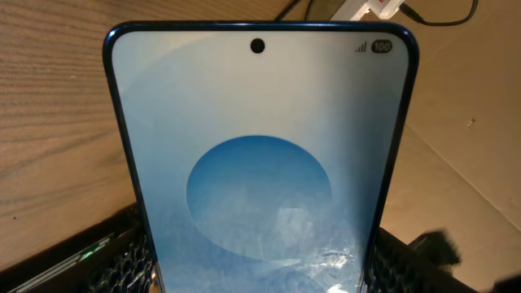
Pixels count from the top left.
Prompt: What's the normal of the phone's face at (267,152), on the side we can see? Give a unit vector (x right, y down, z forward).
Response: [-0.02, 0.38, -0.92]

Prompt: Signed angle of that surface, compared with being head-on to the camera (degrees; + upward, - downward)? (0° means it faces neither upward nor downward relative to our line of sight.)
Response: -24

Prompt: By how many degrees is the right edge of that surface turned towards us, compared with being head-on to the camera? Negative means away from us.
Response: 0

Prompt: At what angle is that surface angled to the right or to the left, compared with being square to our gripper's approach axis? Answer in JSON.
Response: {"direction": "left", "degrees": 1}

